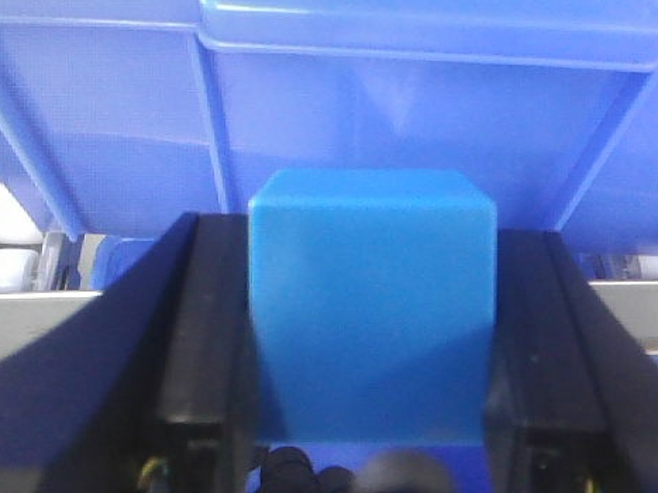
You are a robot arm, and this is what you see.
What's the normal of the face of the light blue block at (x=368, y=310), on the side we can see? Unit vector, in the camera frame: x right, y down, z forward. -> (-0.01, 0.35, -0.94)
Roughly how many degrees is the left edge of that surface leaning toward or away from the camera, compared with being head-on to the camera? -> Toward by 3 deg
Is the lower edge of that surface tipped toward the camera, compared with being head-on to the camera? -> No
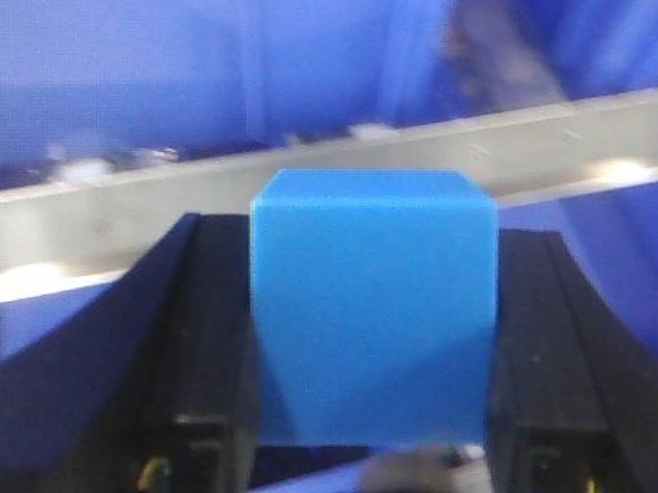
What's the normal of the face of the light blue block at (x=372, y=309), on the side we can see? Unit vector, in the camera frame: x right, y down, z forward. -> (-0.03, 0.23, -0.97)
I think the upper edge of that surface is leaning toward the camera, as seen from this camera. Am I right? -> Yes
